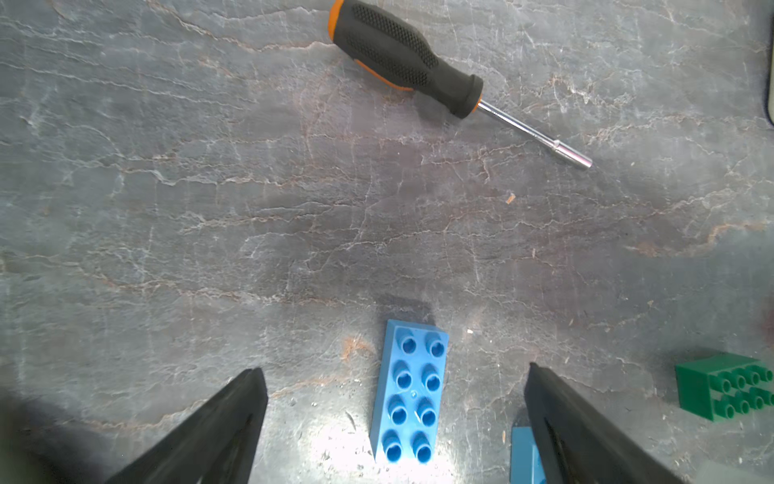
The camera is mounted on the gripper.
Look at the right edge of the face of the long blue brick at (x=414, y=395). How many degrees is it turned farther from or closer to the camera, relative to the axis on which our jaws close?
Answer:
13 degrees farther.
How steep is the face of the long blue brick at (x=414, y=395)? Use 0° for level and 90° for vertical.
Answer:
1 degree.
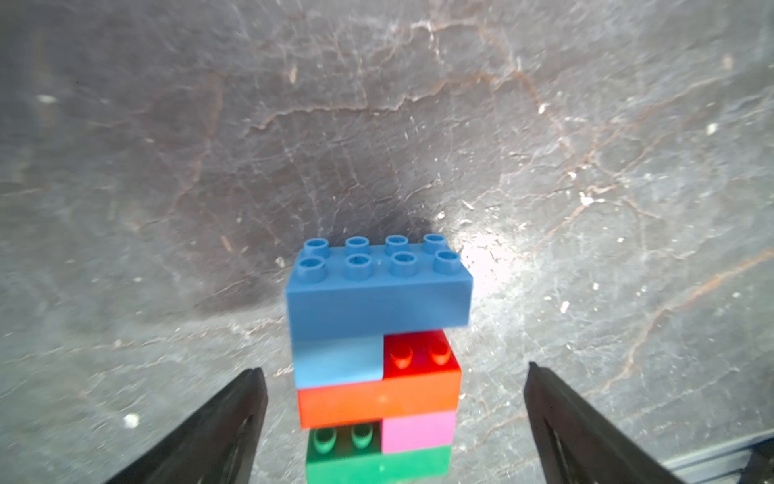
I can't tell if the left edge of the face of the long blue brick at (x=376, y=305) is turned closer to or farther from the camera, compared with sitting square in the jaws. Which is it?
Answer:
Closer.
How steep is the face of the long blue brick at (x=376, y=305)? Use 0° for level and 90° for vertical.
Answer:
2 degrees.
